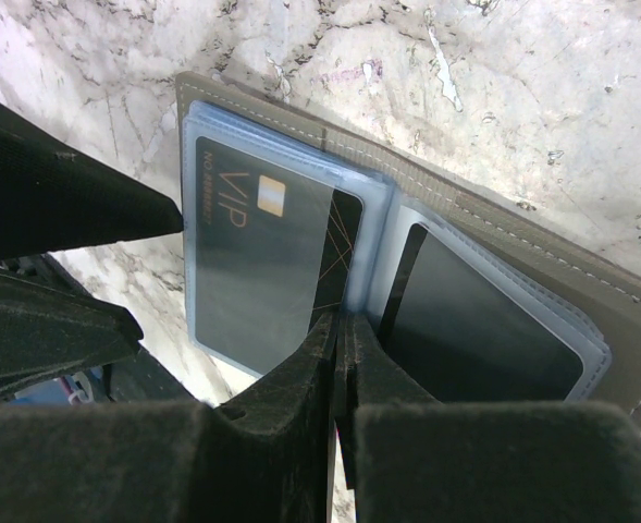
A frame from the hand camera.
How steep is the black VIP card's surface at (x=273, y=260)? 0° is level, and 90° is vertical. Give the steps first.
Normal (right, down, forward): x=-0.48, y=0.43, z=-0.77
Up: x=-0.71, y=0.30, z=-0.64
Result: 17°
